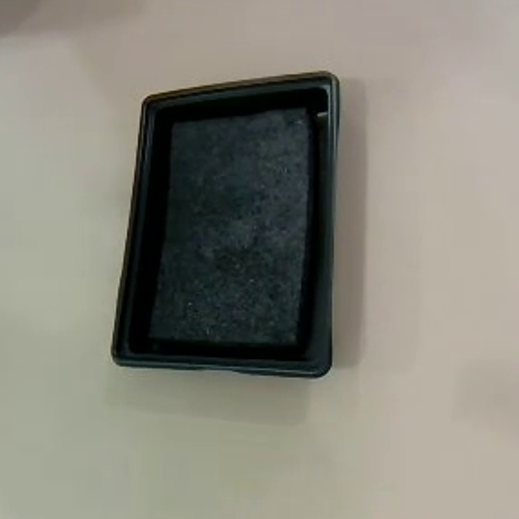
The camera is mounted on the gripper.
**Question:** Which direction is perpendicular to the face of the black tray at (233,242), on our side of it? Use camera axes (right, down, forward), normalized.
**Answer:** [-0.32, -0.32, -0.89]

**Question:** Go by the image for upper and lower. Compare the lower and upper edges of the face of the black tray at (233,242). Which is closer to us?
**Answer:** the lower edge

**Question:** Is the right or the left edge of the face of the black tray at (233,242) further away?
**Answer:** the left edge

